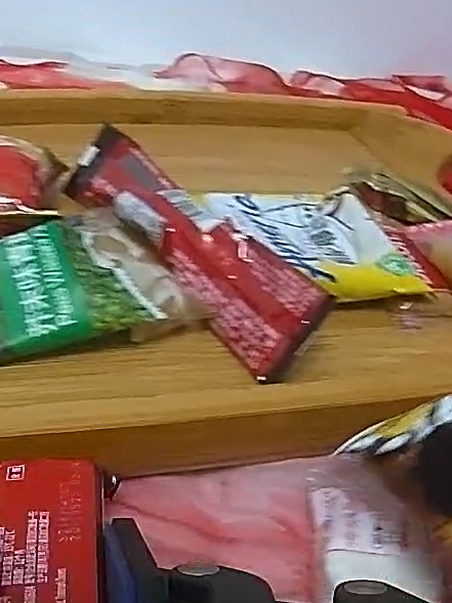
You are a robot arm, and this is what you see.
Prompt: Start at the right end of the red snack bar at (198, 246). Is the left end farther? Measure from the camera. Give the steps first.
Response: Ends: left (87, 144); right (306, 352)
Axis, right to left (right, down, forward): x=-0.57, y=-0.57, z=0.60
Result: Yes.

